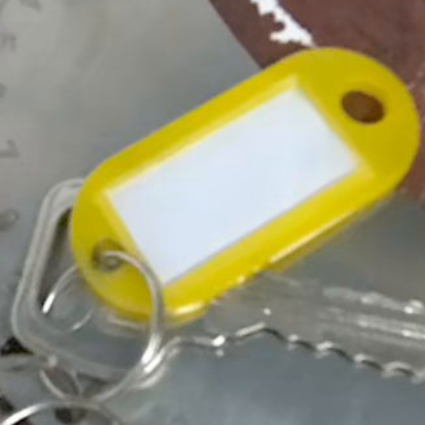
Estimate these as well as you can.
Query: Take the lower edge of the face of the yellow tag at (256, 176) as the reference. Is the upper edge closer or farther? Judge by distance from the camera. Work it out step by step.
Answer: Normal (right, down, forward): x=0.06, y=-0.45, z=-0.89
Result: farther
